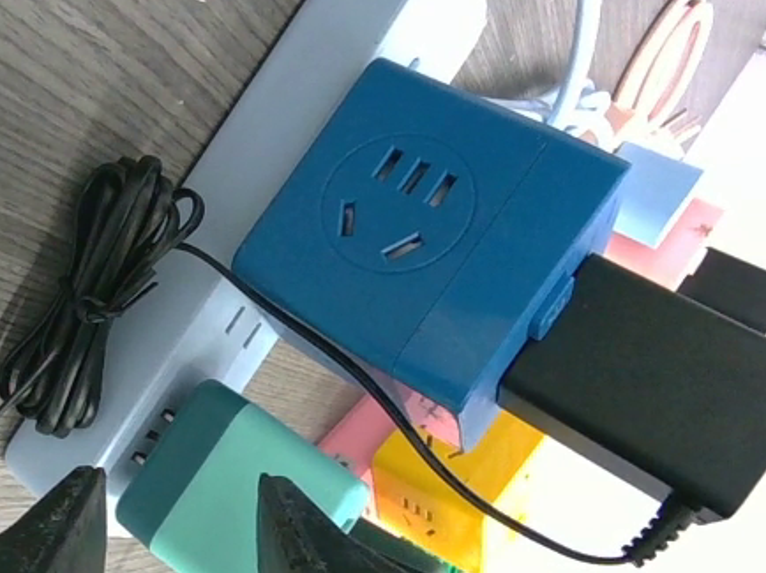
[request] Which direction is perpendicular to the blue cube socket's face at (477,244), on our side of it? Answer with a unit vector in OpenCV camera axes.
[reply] x=-0.16, y=-0.31, z=-0.94
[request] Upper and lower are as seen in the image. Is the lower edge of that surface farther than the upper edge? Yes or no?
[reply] No.
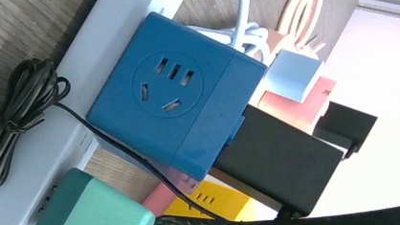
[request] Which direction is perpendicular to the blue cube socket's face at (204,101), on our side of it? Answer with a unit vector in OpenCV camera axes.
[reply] x=0.06, y=-0.33, z=-0.94
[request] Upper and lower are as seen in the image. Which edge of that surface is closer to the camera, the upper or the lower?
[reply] The lower edge.
